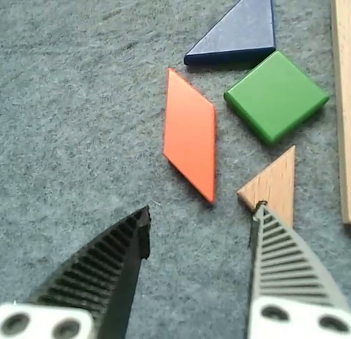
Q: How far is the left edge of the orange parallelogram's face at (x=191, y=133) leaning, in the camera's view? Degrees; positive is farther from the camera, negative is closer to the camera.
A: 8
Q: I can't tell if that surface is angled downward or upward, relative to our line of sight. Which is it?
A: up
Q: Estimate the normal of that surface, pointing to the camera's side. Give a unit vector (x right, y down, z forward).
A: (-0.17, -0.22, -0.96)
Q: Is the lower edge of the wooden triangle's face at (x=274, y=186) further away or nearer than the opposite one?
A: nearer
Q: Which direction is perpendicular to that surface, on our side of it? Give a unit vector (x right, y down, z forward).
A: (-0.14, -0.23, -0.96)
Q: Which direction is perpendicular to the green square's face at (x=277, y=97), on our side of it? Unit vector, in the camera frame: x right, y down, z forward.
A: (-0.16, -0.22, -0.96)
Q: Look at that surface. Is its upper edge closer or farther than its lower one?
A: farther
